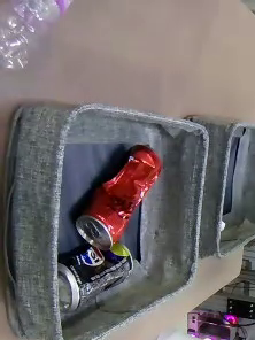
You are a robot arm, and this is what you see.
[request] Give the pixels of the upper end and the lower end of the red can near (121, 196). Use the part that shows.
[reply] (156, 153) and (88, 241)
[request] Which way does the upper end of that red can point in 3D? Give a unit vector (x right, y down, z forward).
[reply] (0.55, -0.62, 0.56)
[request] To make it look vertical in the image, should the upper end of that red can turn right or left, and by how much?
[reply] turn it 38 deg left
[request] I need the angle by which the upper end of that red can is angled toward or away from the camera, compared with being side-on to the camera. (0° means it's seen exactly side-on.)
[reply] 32 deg away from the camera
